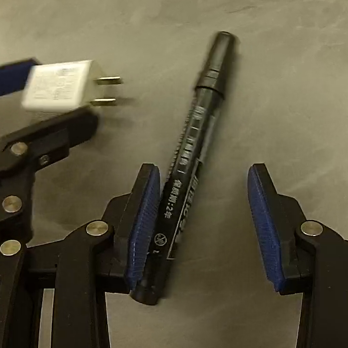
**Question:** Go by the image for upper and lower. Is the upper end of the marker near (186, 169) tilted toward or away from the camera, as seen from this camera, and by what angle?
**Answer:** Away by 6 degrees.

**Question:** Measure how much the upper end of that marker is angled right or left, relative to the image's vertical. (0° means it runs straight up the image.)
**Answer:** Right by 16 degrees.

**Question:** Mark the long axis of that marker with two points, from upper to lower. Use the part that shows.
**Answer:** (226, 32) and (145, 304)

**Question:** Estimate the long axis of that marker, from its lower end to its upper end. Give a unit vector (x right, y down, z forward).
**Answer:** (0.29, -0.96, 0.06)

